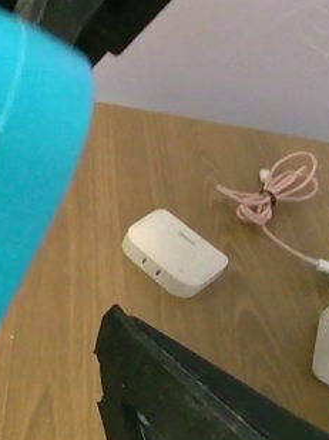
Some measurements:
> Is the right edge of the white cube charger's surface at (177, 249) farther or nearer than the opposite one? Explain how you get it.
Normal (right, down, forward): (0.36, -0.65, -0.67)
Result: Farther
